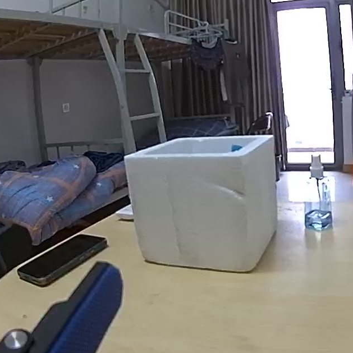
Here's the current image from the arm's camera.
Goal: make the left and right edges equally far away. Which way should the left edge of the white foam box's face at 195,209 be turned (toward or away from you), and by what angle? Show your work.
Normal (right, down, forward): x=-0.46, y=0.25, z=-0.85
Result: Turn it 26° toward me.
